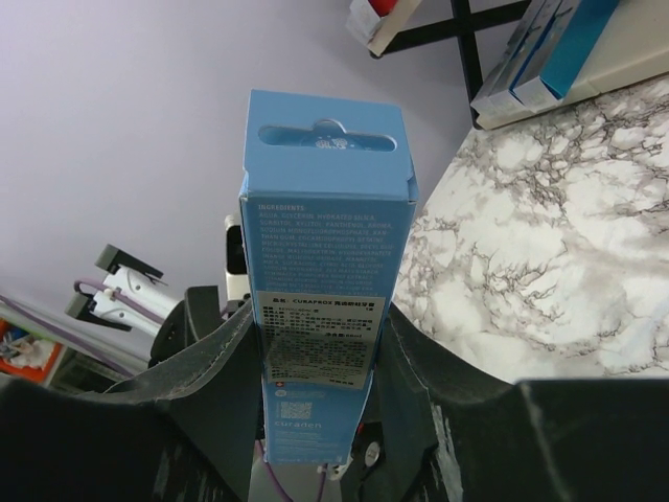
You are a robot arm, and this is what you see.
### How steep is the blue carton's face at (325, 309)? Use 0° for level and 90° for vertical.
79 degrees.

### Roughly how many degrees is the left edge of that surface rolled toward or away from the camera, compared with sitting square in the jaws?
0 degrees.

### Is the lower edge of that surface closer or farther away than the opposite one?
Farther away.

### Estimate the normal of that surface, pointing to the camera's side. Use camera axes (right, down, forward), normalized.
(0.00, 0.69, -0.73)

